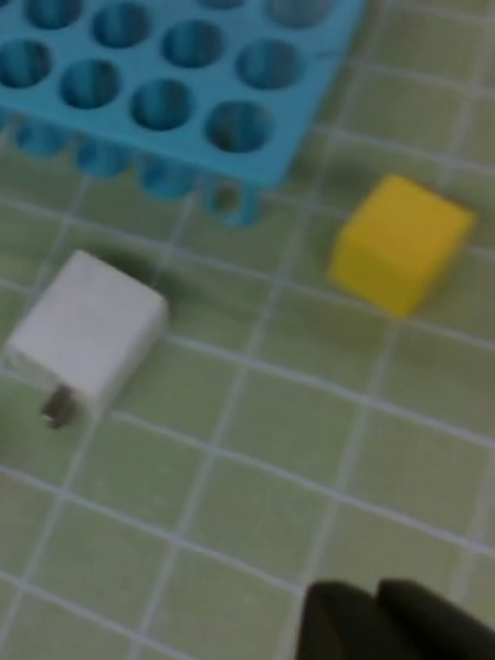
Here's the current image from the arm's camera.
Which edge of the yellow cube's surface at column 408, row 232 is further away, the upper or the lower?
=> upper
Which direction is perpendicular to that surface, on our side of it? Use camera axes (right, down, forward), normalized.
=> [0.08, -0.44, -0.90]
